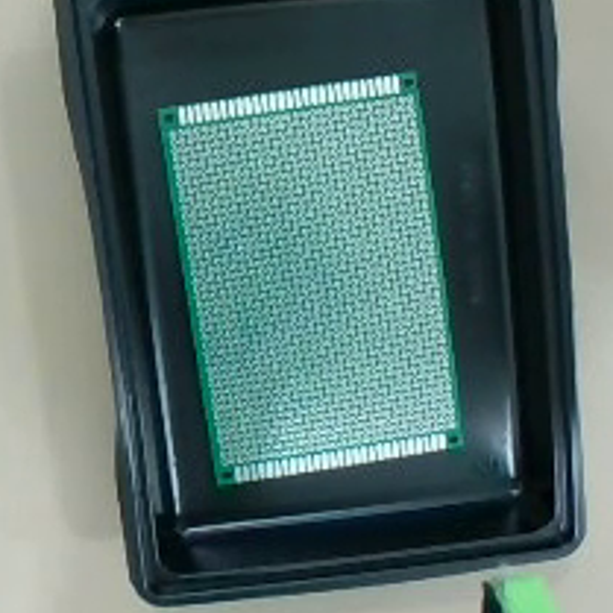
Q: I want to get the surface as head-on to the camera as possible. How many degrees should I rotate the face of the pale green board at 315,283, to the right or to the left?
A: Turn it to the left by 4 degrees.
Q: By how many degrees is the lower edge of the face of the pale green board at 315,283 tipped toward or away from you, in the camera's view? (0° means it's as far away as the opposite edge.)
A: Away from me by 9 degrees.
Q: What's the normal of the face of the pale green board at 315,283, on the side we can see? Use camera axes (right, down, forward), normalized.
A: (0.07, 0.17, -0.98)
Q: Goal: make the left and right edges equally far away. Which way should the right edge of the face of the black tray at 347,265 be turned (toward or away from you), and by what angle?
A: Turn it toward me by 6 degrees.
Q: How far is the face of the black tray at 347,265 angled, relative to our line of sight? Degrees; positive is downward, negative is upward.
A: 8
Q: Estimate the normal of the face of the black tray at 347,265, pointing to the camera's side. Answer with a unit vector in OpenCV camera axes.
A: (0.07, 0.17, -0.98)
